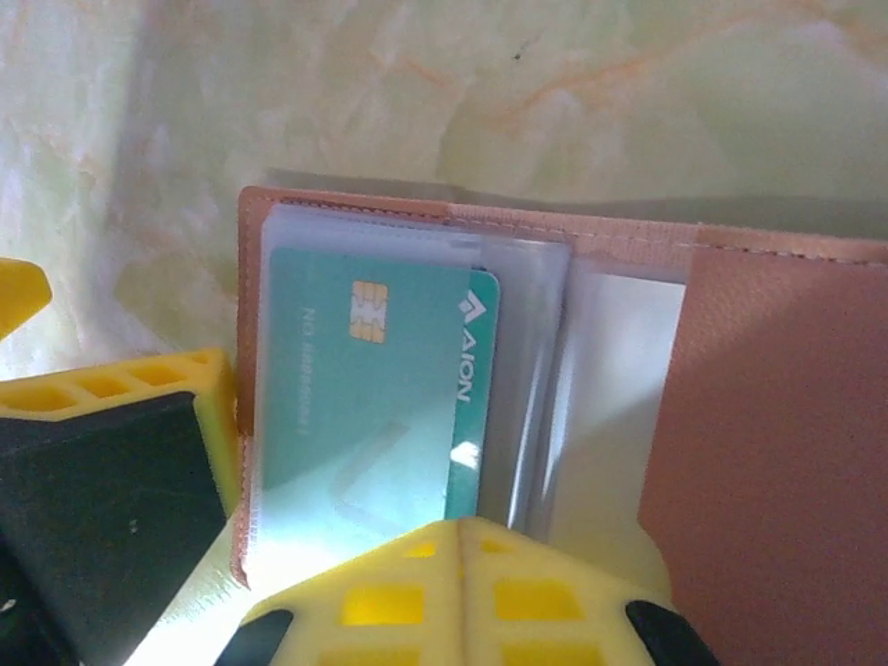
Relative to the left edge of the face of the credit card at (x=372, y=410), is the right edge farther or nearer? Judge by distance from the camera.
Nearer
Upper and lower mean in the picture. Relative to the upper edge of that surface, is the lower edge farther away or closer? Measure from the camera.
Farther away
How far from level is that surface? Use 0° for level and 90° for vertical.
5 degrees
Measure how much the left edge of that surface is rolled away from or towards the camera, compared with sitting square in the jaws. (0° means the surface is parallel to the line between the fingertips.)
30 degrees away from the camera
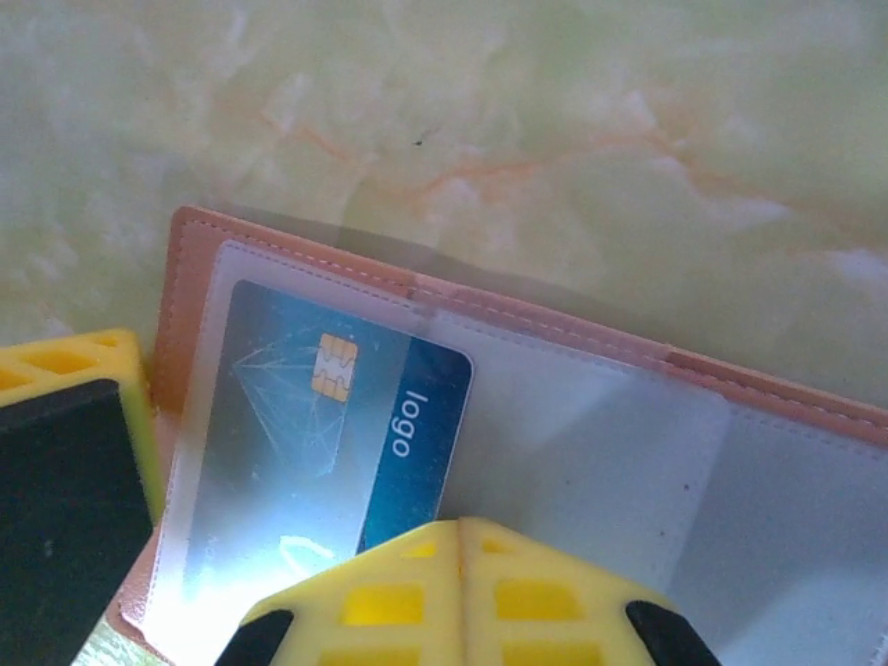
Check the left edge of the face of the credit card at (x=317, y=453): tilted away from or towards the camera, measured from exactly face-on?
Away from the camera
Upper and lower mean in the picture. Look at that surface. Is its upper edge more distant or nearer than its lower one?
Nearer
